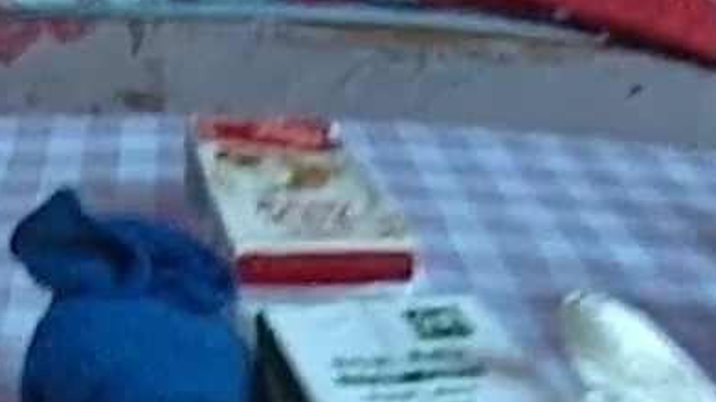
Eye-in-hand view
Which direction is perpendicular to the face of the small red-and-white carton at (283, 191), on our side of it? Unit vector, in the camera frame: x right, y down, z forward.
x=0.15, y=-0.93, z=-0.35
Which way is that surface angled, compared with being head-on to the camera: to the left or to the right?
Right.
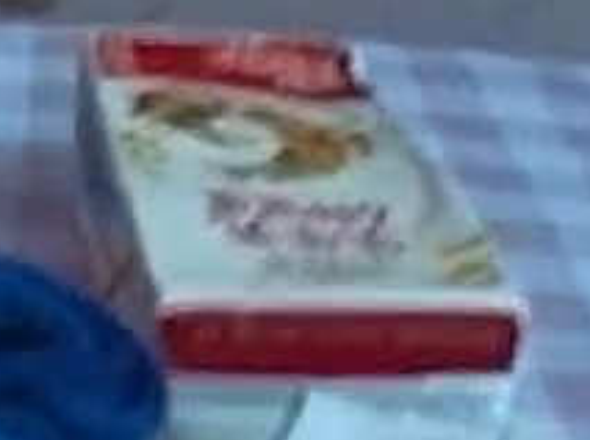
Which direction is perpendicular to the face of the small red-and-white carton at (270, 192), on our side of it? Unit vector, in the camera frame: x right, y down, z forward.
x=0.16, y=-0.91, z=-0.39
